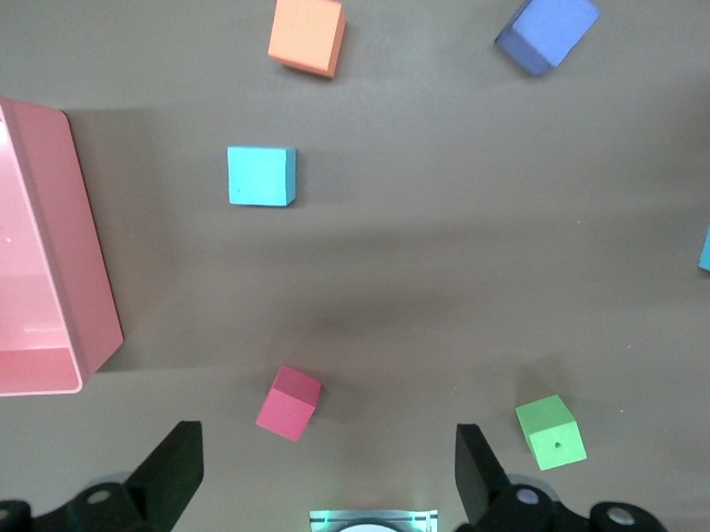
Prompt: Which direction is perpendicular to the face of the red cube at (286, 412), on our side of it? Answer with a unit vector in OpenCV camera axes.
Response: x=-0.09, y=0.24, z=-0.97

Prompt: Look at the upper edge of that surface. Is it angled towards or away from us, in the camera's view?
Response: towards

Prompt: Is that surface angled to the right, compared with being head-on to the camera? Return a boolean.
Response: false

